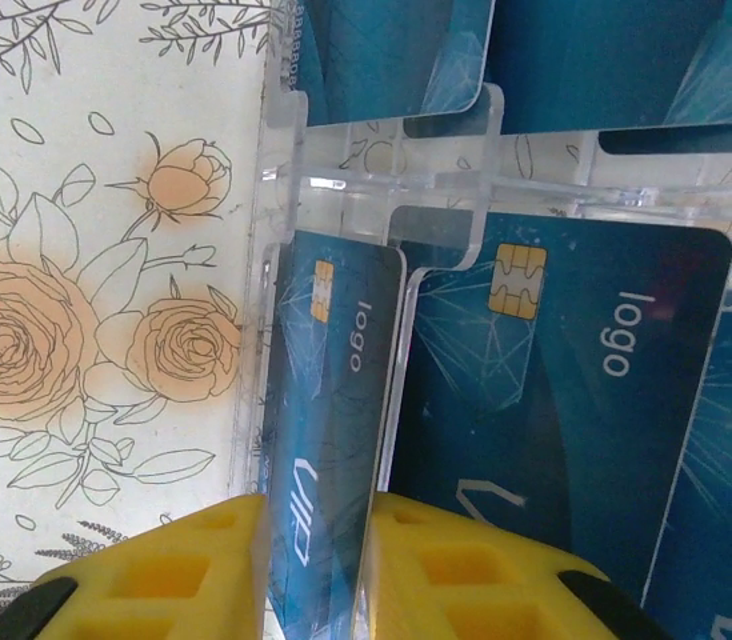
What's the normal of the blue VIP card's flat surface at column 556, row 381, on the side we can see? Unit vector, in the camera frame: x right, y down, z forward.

(-0.69, 0.04, -0.72)

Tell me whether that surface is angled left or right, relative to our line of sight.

Left.

